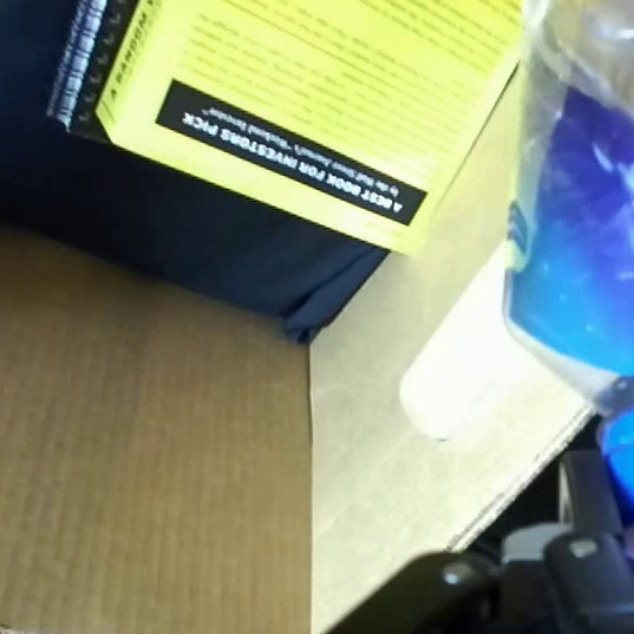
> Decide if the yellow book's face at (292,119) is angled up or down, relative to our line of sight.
Down.
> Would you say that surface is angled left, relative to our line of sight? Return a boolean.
False
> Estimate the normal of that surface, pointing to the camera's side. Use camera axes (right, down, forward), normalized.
[0.16, 0.53, -0.83]
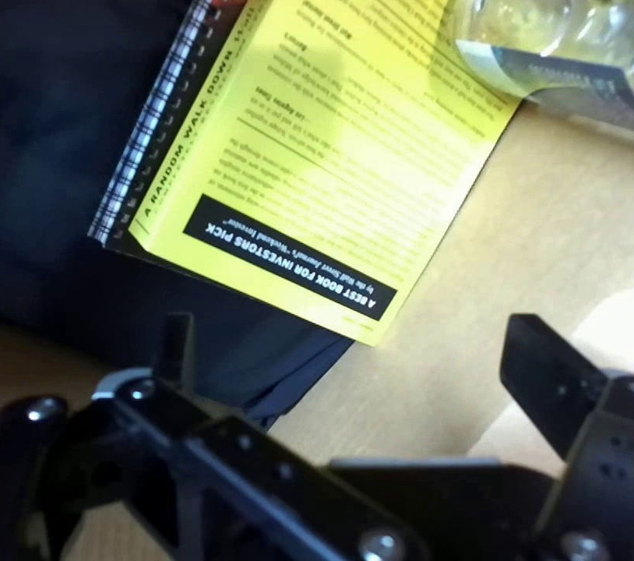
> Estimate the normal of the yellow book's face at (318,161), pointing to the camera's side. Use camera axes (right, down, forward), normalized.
[0.39, 0.35, -0.85]
